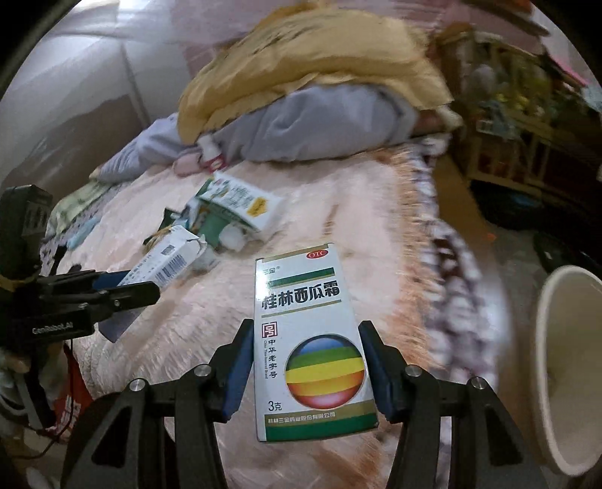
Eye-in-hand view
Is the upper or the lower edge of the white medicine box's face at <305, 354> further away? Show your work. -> Normal (right, down, forward): [-0.17, -0.73, -0.67]
Result: The upper edge
